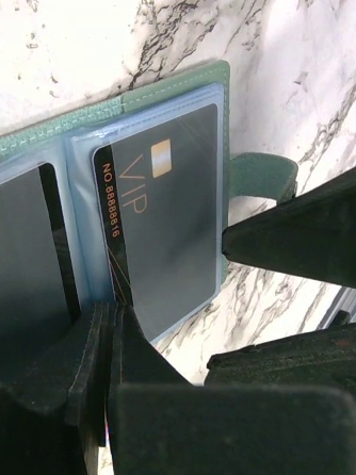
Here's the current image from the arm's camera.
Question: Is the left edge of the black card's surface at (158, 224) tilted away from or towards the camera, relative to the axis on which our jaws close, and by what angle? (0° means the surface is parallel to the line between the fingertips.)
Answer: 43° towards

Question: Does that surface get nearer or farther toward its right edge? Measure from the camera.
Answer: Farther

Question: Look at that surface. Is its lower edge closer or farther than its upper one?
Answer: Farther

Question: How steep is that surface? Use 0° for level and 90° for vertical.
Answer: 3°

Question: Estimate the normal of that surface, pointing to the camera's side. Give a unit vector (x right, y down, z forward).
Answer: x=0.75, y=0.29, z=-0.59

